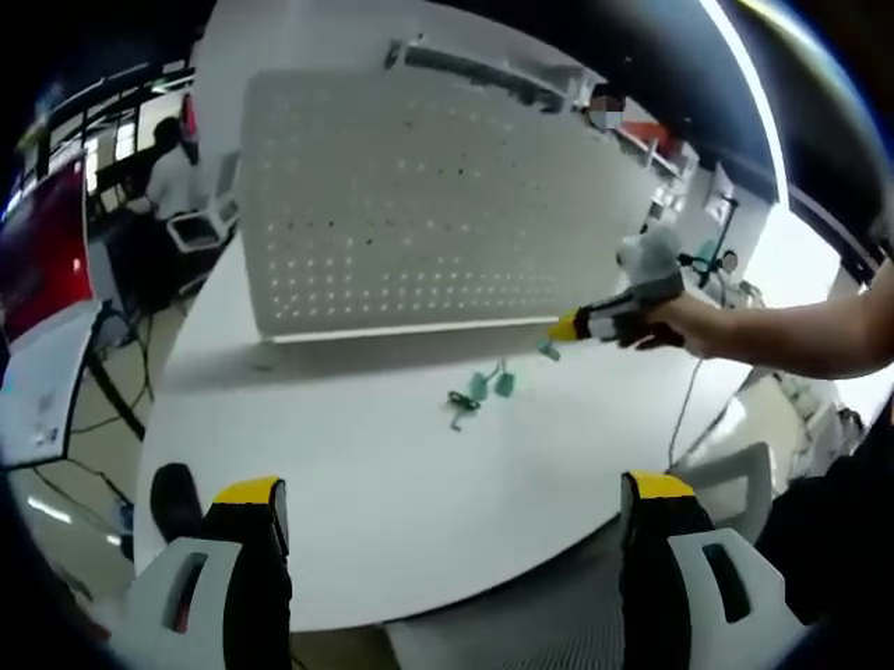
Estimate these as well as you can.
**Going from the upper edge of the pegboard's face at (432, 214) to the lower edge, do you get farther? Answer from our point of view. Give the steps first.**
Normal (right, down, forward): [0.35, 0.63, -0.69]
Result: Yep

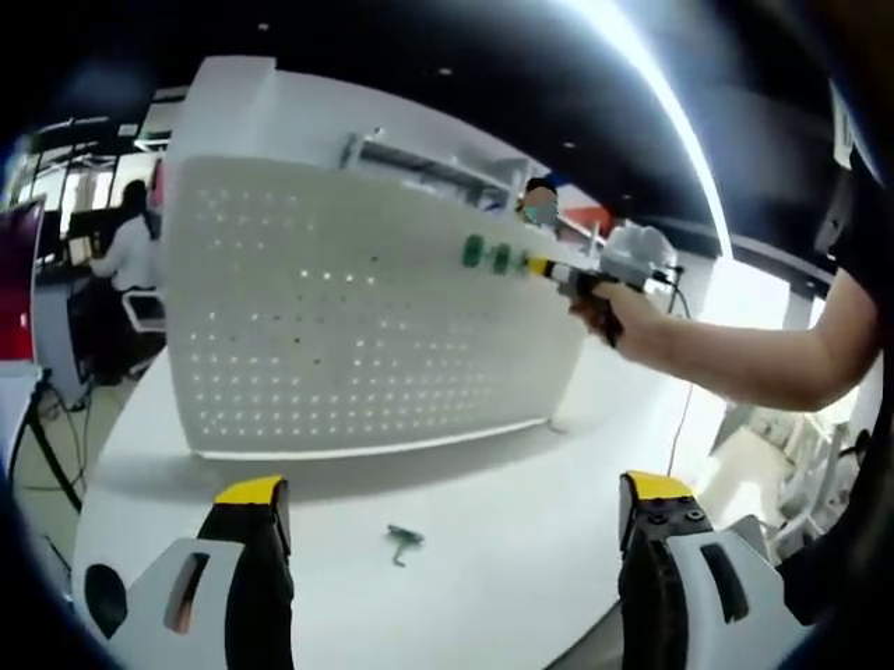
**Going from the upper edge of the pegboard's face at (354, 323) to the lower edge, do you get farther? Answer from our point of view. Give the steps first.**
Normal (right, down, forward): [0.49, 0.36, -0.80]
Result: Yep

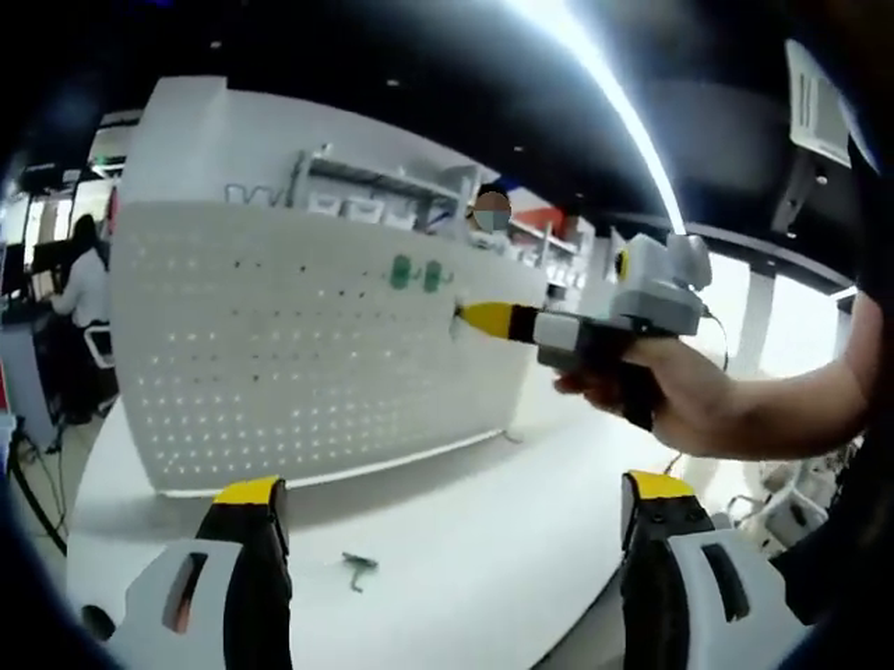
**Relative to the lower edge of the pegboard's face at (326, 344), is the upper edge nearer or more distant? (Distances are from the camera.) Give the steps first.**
Normal (right, down, forward): [0.62, 0.28, -0.73]
Result: Nearer

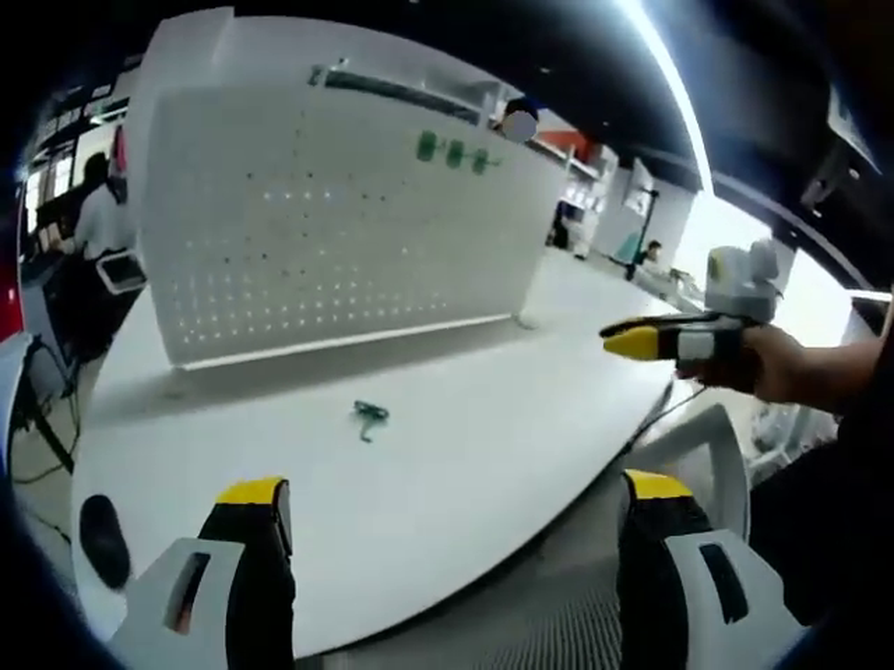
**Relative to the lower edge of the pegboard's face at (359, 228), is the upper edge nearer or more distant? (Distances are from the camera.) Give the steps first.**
Normal (right, down, forward): [0.57, 0.51, -0.64]
Result: Nearer

